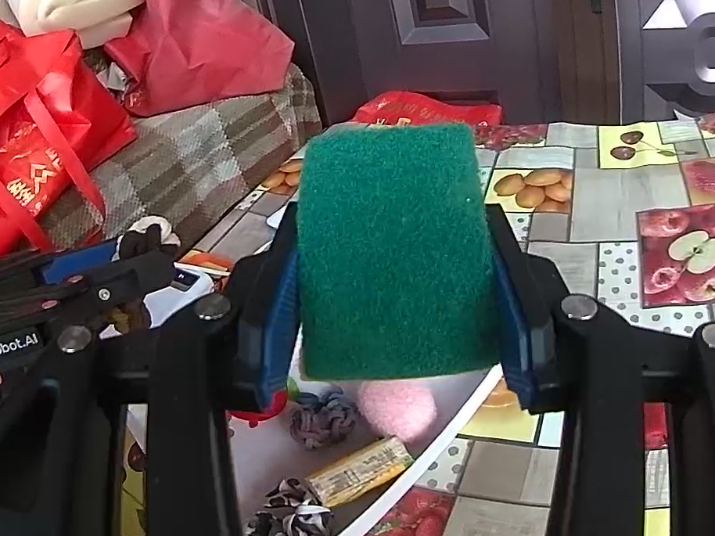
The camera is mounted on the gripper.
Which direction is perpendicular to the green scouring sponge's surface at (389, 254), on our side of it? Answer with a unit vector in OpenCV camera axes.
(-0.16, -0.27, -0.95)

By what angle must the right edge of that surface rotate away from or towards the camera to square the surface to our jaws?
turn it away from the camera by 6°

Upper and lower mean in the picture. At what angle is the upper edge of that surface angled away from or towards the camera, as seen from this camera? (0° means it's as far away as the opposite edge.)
away by 17°

